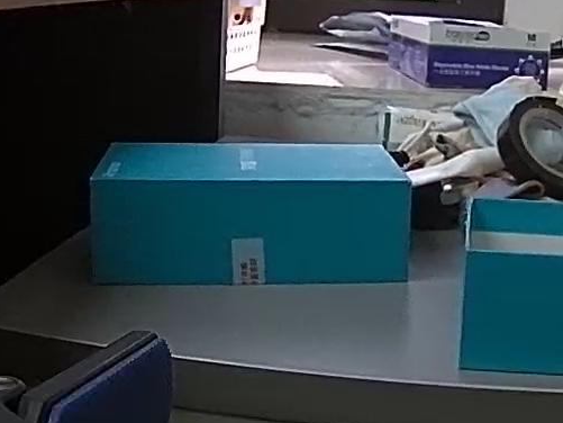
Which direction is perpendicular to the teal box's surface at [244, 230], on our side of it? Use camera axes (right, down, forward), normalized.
x=0.06, y=0.28, z=-0.96
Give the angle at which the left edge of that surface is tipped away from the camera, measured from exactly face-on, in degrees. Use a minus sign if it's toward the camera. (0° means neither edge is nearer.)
-1
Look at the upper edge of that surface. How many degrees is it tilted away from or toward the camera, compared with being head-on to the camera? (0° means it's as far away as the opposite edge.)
18° toward the camera.
